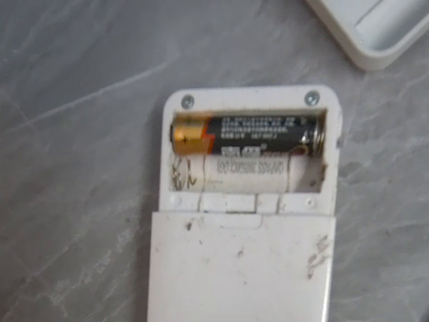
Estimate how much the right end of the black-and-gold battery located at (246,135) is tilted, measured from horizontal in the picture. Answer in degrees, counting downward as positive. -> 0
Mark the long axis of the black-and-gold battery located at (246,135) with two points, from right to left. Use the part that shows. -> (324,134) and (170,135)
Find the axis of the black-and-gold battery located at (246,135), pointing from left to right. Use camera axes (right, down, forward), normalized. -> x=0.98, y=0.01, z=-0.17
